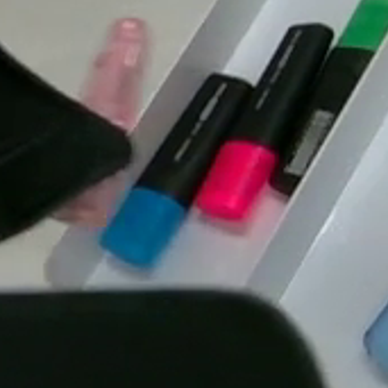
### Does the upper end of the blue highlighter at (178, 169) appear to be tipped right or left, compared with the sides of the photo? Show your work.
Ends: upper (233, 76); lower (123, 262)
Result: Right

